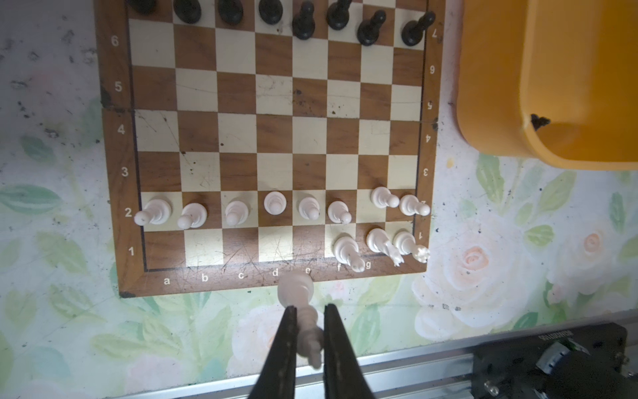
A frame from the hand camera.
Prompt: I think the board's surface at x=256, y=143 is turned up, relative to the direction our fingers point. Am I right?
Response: yes

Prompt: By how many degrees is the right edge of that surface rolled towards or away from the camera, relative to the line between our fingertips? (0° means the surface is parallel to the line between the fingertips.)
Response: 9 deg away from the camera

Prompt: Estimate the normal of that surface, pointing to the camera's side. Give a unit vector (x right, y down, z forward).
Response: (0.20, 0.15, -0.97)

